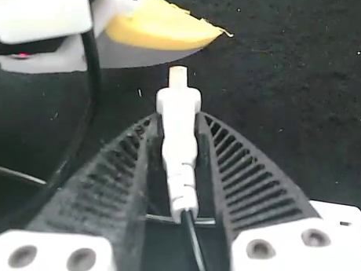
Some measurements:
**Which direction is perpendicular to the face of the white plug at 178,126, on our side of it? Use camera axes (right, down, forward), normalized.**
(0.08, -0.40, -0.91)

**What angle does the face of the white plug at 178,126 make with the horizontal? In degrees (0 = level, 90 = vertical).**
10°.

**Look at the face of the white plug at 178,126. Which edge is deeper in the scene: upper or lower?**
Upper.

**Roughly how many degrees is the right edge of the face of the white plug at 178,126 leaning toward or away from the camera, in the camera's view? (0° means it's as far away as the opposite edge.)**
Away by 5°.

